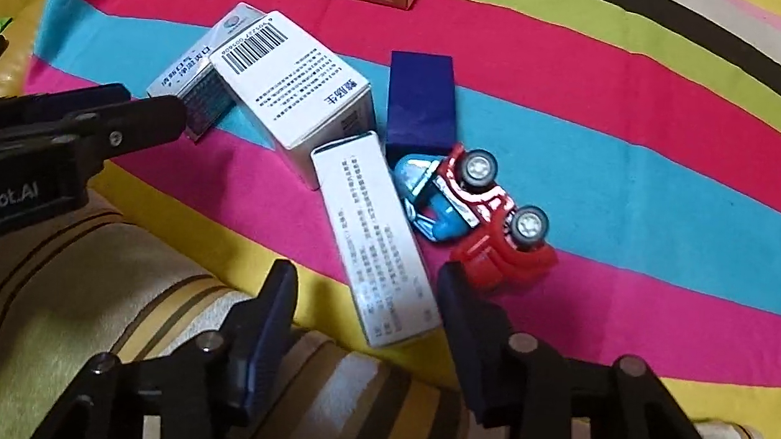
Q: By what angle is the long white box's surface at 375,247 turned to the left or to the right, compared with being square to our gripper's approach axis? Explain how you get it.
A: Normal (right, down, forward): x=-0.07, y=-0.30, z=-0.95
Fingers: x=-0.05, y=-0.39, z=0.92
Result: to the left by 9 degrees
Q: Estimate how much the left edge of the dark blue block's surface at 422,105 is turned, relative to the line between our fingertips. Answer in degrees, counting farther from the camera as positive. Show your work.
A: Normal (right, down, forward): x=0.00, y=-0.32, z=-0.95
Line between the fingertips: x=1.00, y=0.00, z=0.06
Result: 3
